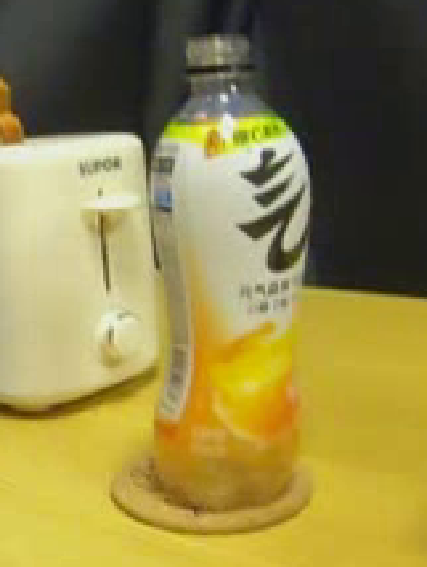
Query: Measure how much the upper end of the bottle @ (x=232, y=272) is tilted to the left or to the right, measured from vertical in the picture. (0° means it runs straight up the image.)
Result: to the left by 1 degree
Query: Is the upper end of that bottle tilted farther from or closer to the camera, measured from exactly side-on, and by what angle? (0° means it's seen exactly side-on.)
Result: closer to the camera by 10 degrees
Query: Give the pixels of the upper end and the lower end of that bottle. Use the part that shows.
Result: (x=214, y=35) and (x=220, y=509)
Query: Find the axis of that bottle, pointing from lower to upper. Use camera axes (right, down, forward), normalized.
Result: [-0.01, -0.98, -0.18]
